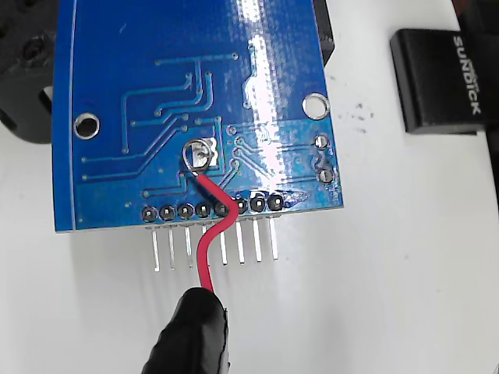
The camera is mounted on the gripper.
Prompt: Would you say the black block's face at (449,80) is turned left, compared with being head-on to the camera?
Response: No

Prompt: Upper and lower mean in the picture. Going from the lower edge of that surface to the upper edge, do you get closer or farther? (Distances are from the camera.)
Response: Farther

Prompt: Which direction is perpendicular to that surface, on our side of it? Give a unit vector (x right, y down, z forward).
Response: [0.09, -0.21, -0.97]

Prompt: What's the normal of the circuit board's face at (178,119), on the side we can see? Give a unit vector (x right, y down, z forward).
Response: [0.08, -0.19, -0.98]

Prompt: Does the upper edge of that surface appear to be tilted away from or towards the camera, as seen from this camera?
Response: Away

